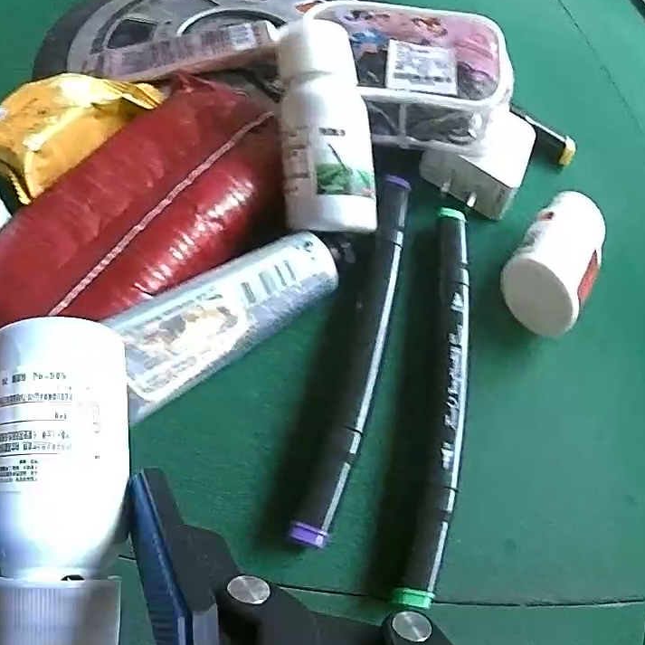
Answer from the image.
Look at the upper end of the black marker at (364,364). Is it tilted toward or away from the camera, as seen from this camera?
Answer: away
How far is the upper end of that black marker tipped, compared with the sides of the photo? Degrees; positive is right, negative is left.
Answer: 14
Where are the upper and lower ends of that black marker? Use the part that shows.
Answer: (398,176) and (307,547)
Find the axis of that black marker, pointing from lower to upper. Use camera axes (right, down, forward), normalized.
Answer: [0.24, -0.85, 0.47]
